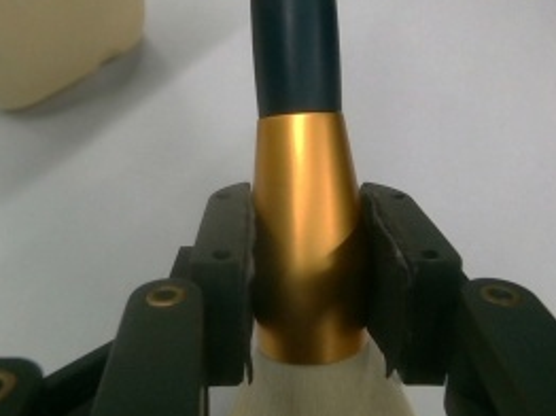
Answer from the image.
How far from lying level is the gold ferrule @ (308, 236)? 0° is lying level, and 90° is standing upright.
21°
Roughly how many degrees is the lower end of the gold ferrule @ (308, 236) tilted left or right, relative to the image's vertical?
Right by 2°
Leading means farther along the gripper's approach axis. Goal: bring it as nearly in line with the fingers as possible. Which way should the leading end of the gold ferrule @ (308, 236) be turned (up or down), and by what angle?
Turn it down by 69°
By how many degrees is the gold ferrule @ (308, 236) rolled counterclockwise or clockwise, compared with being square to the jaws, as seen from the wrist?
Counterclockwise by 2°
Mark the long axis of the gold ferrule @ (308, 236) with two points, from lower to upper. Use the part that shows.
(313, 364) and (303, 114)
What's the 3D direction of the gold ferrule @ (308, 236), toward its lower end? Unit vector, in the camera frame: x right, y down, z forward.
(0.04, 1.00, -0.03)
